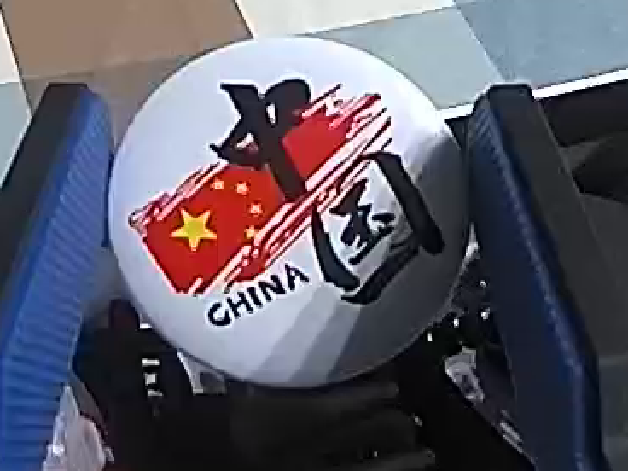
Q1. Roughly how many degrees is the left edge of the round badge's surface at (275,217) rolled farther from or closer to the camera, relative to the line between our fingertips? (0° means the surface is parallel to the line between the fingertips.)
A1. 0 degrees.

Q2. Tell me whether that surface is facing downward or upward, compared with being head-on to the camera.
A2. Upward.

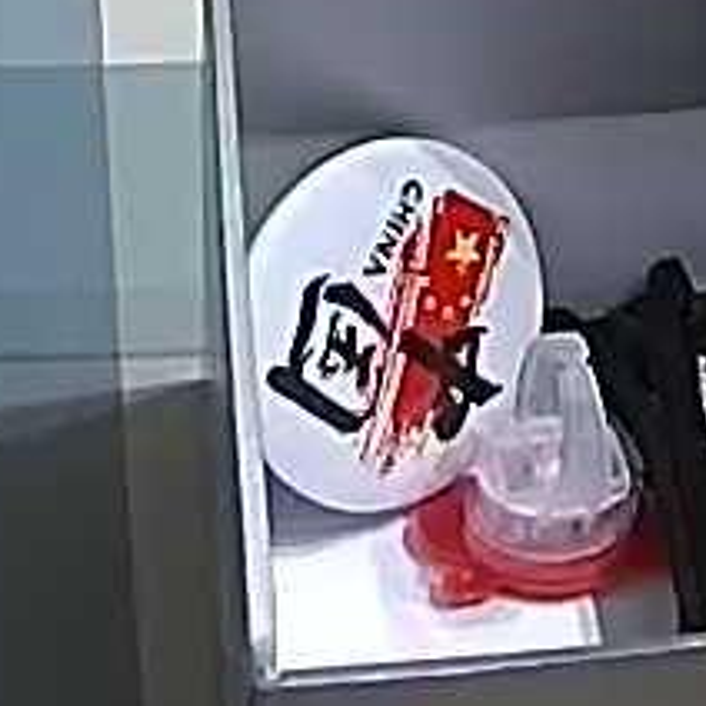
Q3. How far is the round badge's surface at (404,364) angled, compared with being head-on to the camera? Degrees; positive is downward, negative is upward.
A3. 6

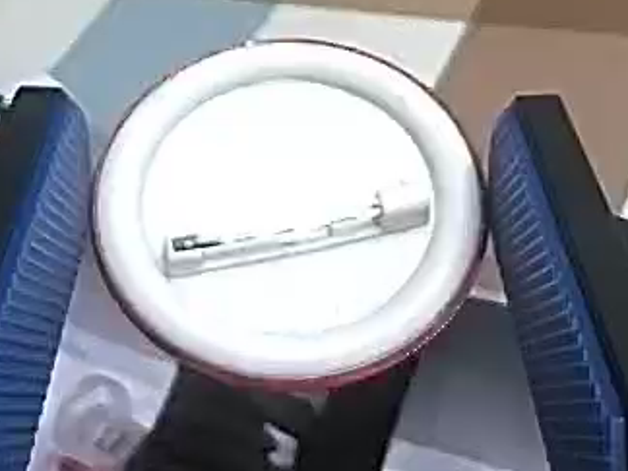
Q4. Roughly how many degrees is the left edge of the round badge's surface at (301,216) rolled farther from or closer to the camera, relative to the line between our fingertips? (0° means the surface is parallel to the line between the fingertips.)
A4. Farther from the camera by 2 degrees.

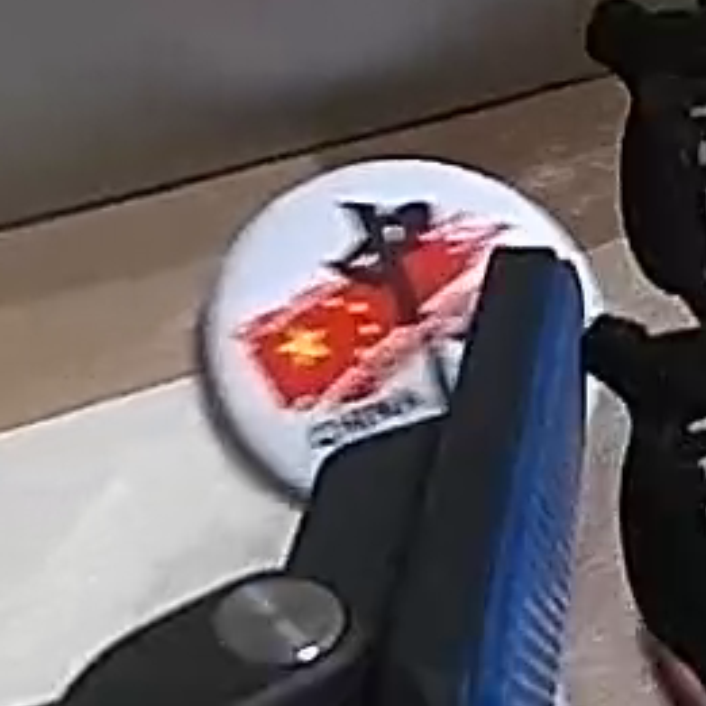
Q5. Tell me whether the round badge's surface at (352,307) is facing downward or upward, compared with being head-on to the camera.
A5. Upward.

